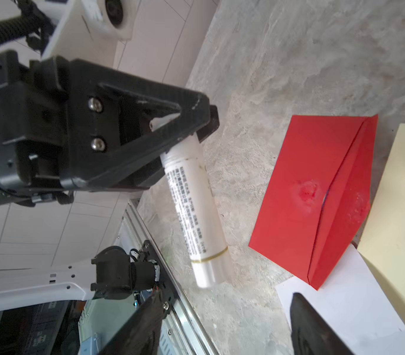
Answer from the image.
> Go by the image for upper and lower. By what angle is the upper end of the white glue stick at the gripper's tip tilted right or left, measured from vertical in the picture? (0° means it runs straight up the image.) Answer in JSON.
{"direction": "left", "degrees": 15}
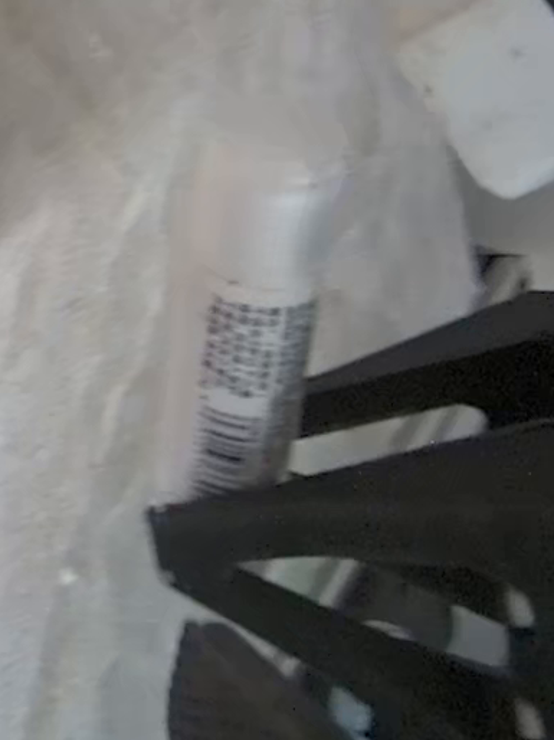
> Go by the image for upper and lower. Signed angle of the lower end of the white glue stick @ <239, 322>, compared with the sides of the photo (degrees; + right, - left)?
-8
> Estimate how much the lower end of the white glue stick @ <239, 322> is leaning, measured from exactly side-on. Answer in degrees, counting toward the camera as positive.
-31
